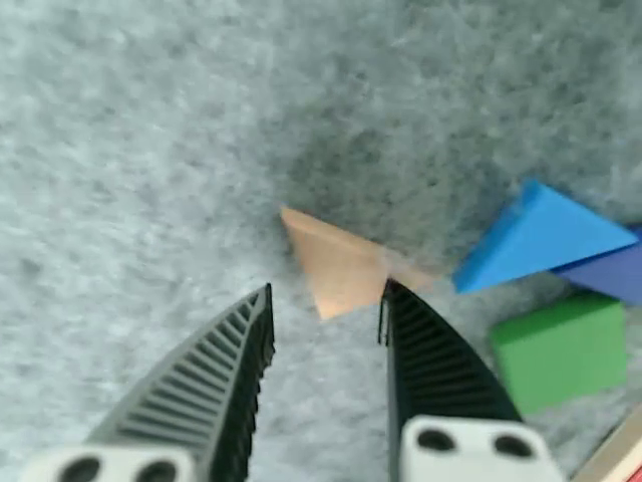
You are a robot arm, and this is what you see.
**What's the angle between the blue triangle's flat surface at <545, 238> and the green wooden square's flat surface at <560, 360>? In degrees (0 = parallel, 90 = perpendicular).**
1 deg

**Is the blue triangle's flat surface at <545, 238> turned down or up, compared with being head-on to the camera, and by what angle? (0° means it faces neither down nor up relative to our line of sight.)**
35 deg down

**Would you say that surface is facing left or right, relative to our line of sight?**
right

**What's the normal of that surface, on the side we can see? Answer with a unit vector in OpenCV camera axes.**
[0.07, 0.52, -0.85]

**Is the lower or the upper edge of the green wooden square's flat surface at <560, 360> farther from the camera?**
lower

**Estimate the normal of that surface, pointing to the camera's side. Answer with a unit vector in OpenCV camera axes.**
[0.05, 0.52, -0.85]

